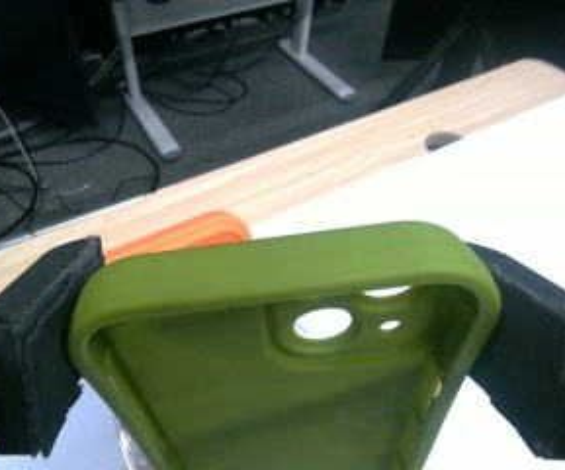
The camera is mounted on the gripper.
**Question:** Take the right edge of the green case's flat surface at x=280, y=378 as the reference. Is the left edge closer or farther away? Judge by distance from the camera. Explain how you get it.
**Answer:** Normal (right, down, forward): x=0.13, y=0.61, z=-0.78
Result: Closer.

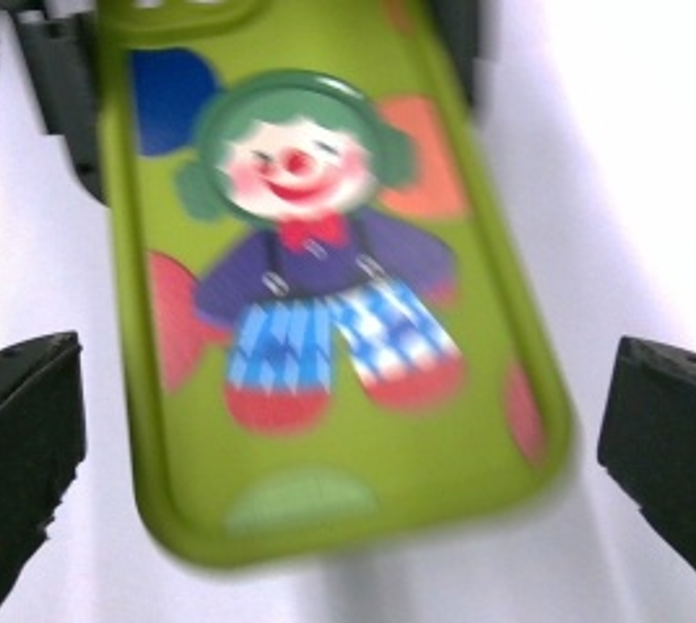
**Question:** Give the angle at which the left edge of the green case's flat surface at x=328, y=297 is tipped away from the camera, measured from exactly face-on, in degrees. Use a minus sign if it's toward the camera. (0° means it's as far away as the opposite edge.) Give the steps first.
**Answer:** Normal (right, down, forward): x=0.11, y=-0.35, z=-0.93
Result: -5

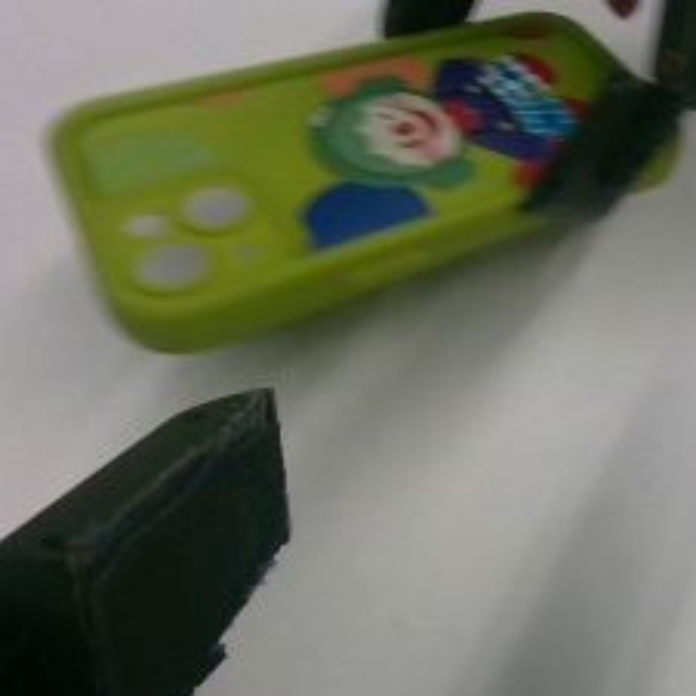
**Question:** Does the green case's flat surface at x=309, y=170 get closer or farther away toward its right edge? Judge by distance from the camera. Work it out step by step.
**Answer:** Normal (right, down, forward): x=-0.12, y=-0.58, z=-0.80
Result: Closer.

